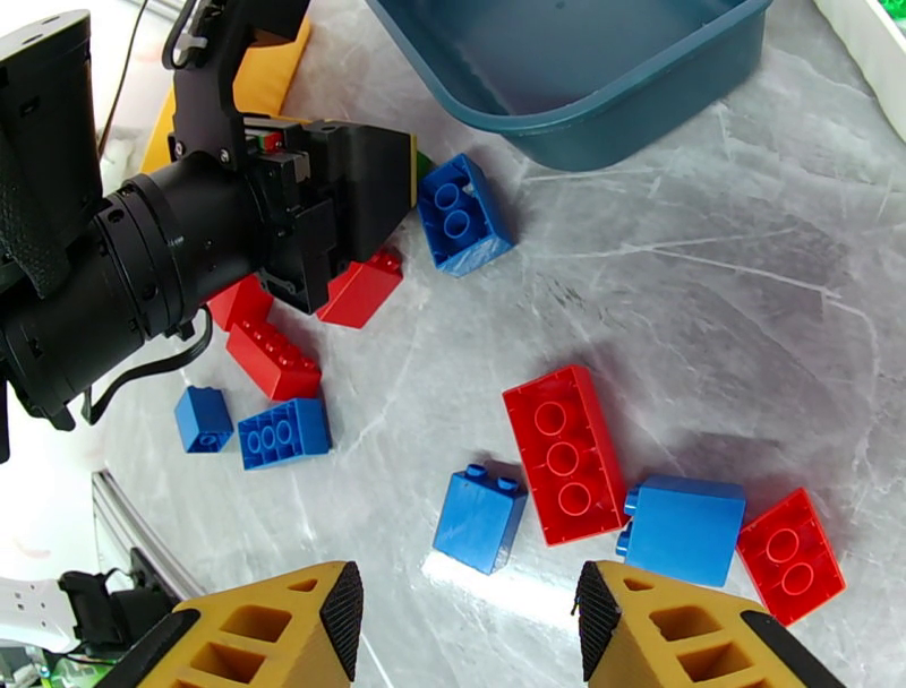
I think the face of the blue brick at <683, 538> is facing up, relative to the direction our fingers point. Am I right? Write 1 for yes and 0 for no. 1
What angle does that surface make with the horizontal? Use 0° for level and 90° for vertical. 0°
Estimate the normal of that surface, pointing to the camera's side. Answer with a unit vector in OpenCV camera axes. x=-0.52, y=-0.12, z=-0.85
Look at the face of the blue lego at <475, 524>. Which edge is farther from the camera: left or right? the left edge
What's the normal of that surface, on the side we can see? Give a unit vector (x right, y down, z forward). x=-0.52, y=-0.11, z=-0.85
